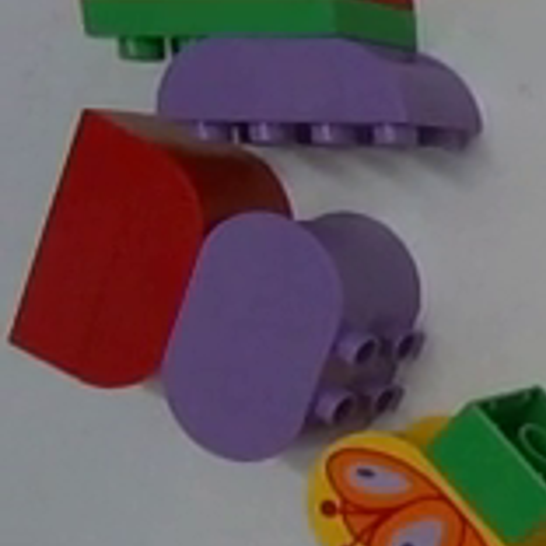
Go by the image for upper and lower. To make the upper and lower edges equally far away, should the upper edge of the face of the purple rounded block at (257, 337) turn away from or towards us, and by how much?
turn it 7° away from us

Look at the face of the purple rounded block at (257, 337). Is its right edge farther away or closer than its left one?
closer

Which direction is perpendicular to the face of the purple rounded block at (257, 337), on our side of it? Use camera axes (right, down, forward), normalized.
[-0.60, 0.06, -0.80]

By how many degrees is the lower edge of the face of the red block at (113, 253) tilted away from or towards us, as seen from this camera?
5° away

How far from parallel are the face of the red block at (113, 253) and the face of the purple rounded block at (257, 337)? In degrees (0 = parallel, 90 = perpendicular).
1°

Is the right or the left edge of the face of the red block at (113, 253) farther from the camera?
left

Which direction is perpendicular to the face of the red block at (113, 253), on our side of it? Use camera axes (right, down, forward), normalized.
[-0.61, 0.07, -0.79]

